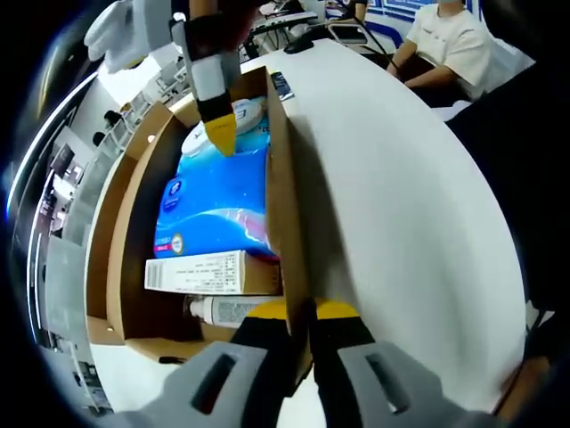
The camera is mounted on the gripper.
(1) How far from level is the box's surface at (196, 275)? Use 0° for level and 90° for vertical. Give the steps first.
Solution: Normal (right, down, forward): x=-0.31, y=-0.38, z=-0.87
Up: x=-0.31, y=-0.40, z=-0.86
Result: 2 degrees
